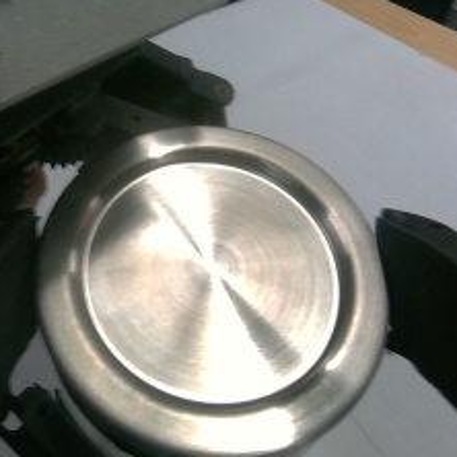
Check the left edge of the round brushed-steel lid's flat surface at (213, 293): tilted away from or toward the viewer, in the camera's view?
toward the viewer

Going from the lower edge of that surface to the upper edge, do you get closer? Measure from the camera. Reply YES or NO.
NO

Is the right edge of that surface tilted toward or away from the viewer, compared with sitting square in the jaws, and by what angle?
away from the viewer by 4°

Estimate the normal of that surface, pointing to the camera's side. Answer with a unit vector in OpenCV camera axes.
[0.20, -0.40, -0.89]

